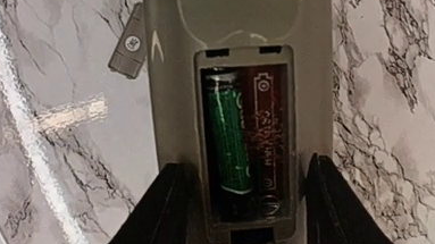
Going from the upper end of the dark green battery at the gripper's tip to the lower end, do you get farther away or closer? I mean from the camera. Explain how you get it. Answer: Ends: lower (236, 195); upper (220, 68)
Axis, upper to lower (right, down, forward): [0.12, 0.95, 0.29]
Result: farther away
